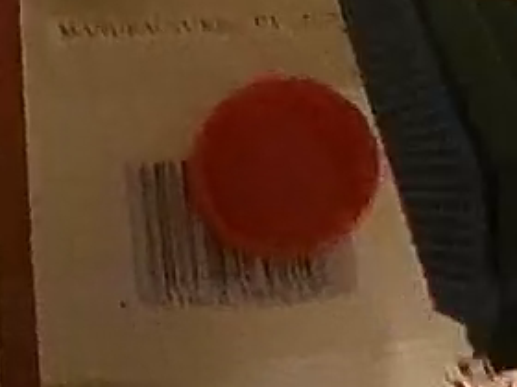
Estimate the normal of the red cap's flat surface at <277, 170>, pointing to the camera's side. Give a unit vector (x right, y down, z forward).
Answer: x=0.28, y=0.00, z=-0.96
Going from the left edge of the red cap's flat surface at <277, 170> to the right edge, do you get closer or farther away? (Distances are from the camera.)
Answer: Farther away
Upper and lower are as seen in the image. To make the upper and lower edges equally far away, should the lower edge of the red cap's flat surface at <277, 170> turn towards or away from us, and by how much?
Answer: Turn it away from us by 1°
